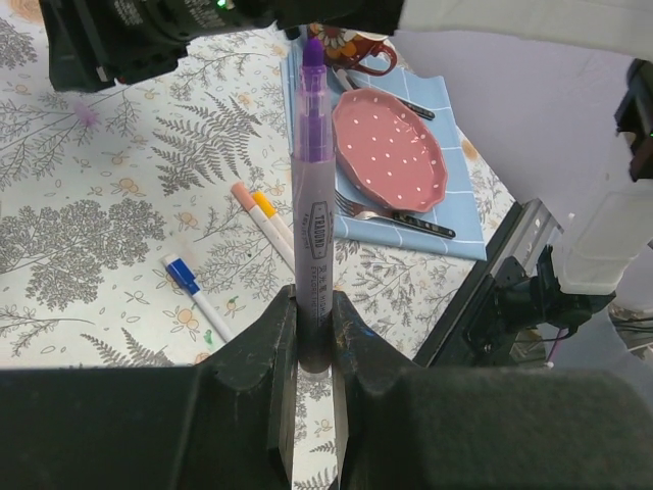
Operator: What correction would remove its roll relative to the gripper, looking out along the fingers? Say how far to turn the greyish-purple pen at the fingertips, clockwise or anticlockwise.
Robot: 0°.
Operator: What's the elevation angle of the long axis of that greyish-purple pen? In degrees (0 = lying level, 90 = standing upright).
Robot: 47°.
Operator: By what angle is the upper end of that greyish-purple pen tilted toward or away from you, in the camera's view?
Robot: 32° toward.
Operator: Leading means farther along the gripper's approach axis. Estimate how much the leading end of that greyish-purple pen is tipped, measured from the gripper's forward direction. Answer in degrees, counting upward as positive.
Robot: 72
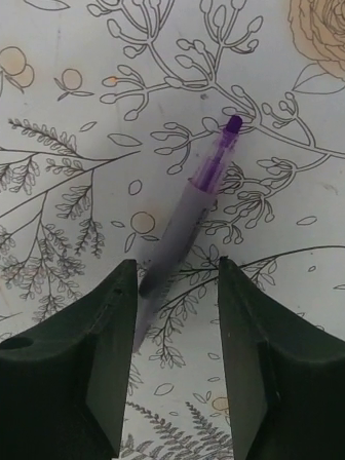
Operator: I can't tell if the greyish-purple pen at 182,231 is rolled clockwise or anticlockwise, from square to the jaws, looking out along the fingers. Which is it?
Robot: Clockwise.
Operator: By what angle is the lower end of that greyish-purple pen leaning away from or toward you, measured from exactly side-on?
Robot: 29° away.
